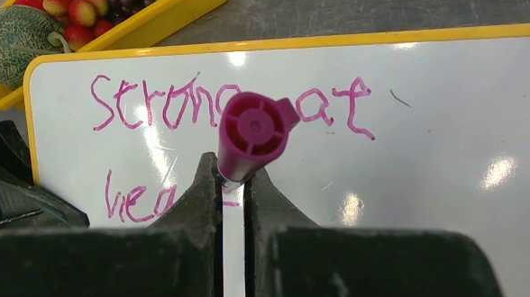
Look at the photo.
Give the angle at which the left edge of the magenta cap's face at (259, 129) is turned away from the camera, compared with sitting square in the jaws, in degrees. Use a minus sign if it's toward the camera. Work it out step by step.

Normal (right, down, forward): (0.03, 0.40, -0.92)
Line between the fingertips: (1.00, -0.01, 0.08)
Result: 3

